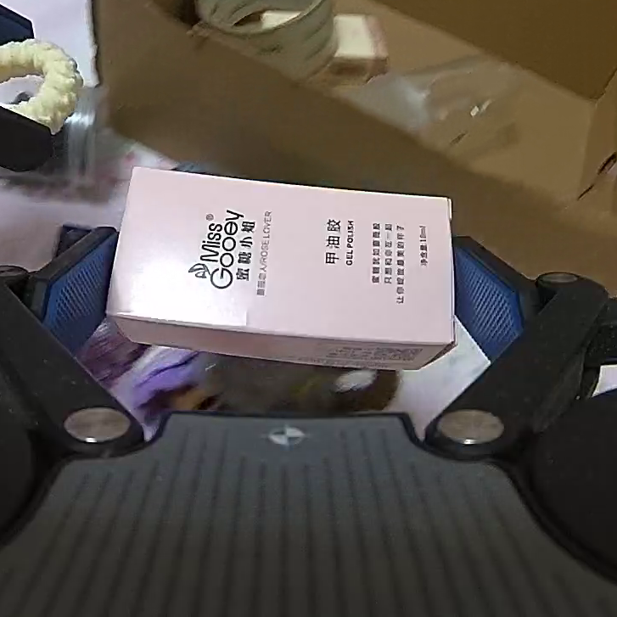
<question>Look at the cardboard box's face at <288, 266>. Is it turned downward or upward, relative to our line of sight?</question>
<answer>Upward</answer>
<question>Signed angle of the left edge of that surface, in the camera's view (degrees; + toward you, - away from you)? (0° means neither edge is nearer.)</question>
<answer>4</answer>
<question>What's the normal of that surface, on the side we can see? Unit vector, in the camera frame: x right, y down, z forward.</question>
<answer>x=0.10, y=-0.27, z=-0.96</answer>
